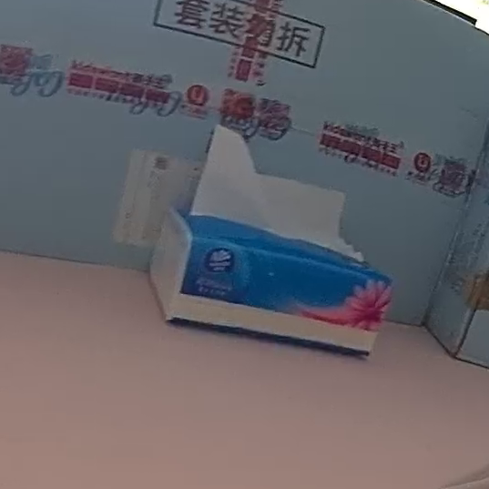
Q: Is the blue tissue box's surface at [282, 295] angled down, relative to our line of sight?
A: yes
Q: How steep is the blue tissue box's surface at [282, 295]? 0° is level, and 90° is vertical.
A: 88 deg
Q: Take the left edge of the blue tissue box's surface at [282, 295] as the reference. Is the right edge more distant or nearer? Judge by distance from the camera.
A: more distant
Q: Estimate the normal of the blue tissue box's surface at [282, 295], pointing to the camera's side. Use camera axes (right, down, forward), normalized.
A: x=0.26, y=0.27, z=-0.93
